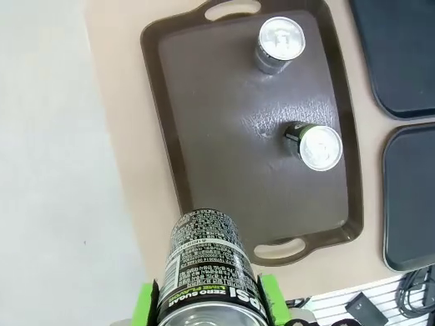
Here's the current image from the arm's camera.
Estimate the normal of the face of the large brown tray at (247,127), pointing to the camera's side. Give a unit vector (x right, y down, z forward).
x=-0.05, y=0.17, z=-0.98
